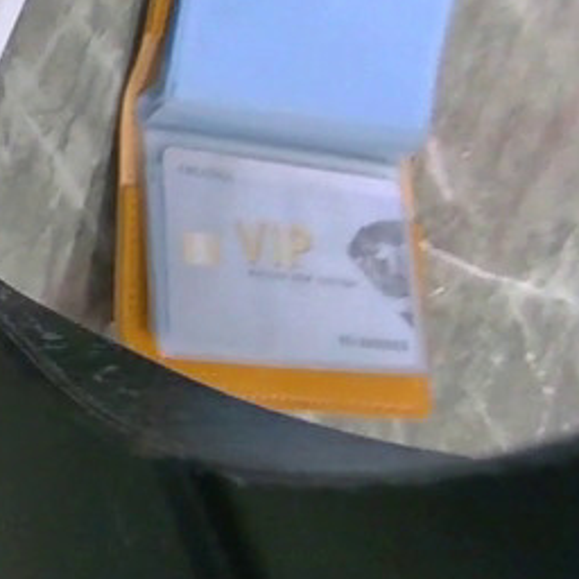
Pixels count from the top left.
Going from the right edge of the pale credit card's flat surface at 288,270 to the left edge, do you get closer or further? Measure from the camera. closer
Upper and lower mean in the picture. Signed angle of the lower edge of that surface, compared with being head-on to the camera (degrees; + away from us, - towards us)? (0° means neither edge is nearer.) -7
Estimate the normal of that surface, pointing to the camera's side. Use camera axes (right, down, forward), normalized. [0.72, -0.07, -0.69]
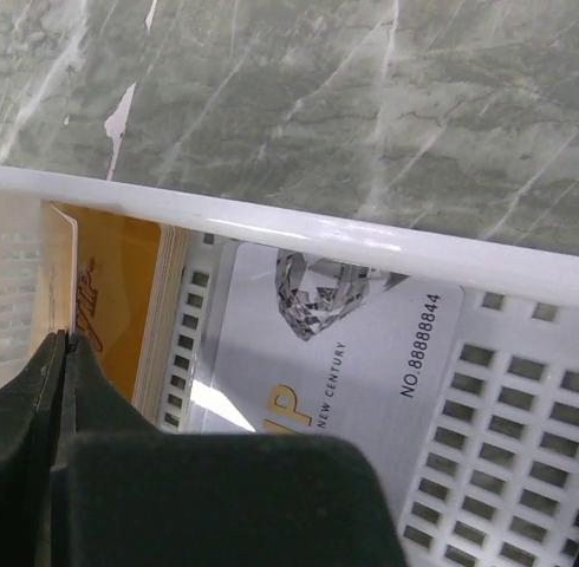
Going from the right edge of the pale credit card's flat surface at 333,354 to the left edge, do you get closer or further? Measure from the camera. further
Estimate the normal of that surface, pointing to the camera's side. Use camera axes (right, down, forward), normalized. [-0.35, 0.06, -0.94]
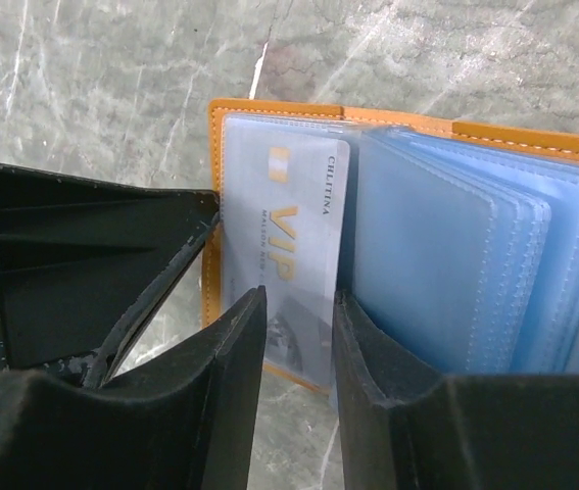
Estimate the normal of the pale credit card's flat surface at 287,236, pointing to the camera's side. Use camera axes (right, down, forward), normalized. [-0.67, 0.21, -0.71]
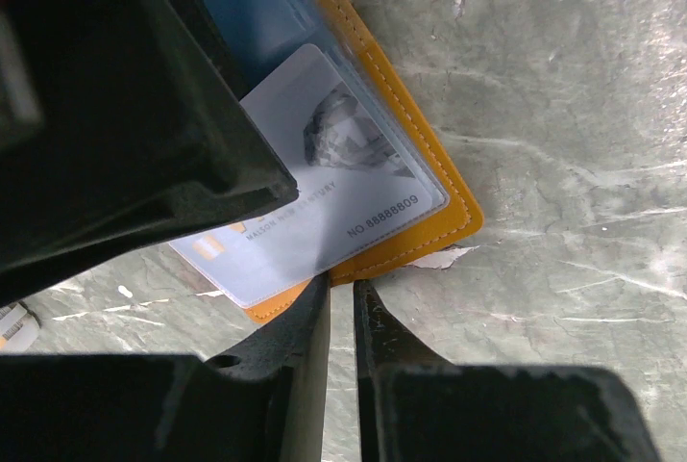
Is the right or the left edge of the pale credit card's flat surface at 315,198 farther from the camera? left
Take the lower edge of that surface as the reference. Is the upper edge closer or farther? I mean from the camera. closer
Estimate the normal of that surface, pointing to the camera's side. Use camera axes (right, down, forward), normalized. [-0.22, 0.50, -0.84]
